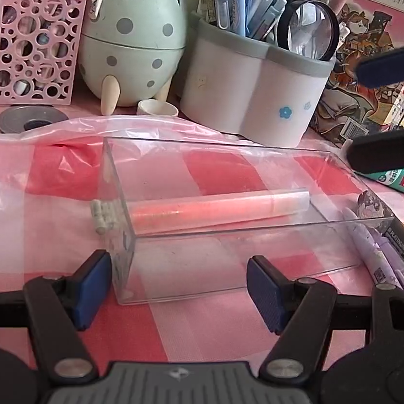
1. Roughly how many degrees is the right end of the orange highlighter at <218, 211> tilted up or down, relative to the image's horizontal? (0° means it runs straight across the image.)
7° up
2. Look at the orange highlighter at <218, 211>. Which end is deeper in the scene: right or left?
The right end
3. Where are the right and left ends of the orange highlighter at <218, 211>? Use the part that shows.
<309, 199> and <127, 221>
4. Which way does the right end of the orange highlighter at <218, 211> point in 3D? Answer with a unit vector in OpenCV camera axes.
[0.87, -0.09, 0.49]
